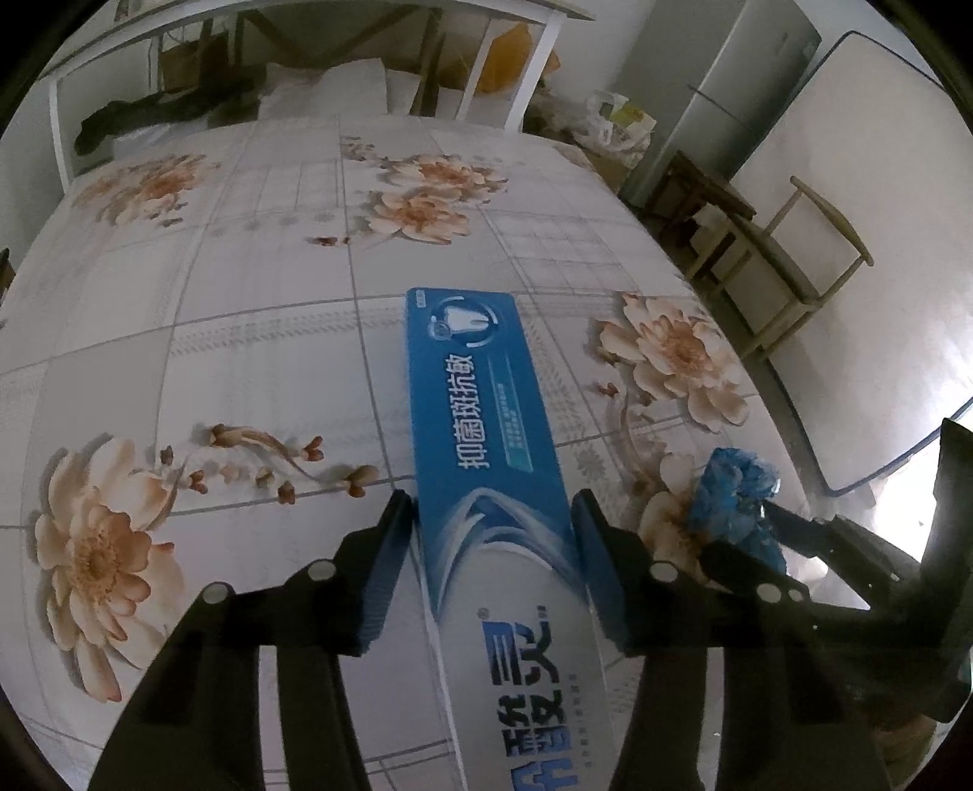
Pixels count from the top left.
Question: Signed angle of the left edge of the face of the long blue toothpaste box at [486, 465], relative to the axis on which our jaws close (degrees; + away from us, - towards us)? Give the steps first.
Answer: Normal (right, down, forward): (0.18, -0.52, -0.84)
Line between the fingertips: (1.00, 0.01, 0.01)
Result: -9

